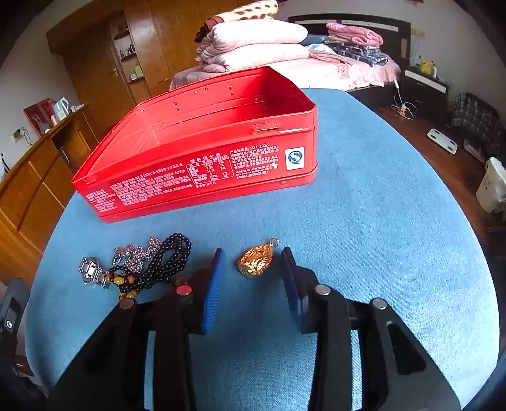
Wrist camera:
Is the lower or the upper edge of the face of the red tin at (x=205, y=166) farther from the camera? lower
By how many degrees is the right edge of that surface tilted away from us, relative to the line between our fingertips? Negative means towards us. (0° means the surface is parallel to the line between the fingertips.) 5
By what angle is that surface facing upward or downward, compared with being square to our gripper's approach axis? down by 34 deg
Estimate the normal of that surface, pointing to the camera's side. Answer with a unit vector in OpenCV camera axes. (0.09, 0.74, -0.67)
